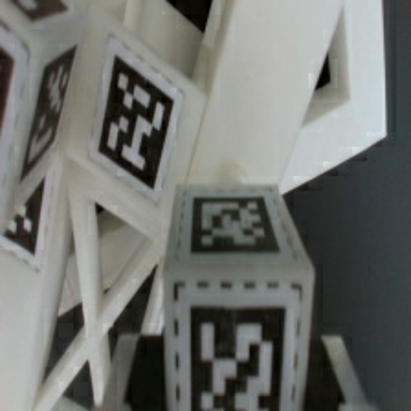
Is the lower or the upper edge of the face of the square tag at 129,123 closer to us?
the upper edge
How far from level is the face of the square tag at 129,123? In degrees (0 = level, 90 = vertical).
1 deg
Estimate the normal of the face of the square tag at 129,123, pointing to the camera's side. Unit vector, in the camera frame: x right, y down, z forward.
(0.01, 0.40, -0.92)
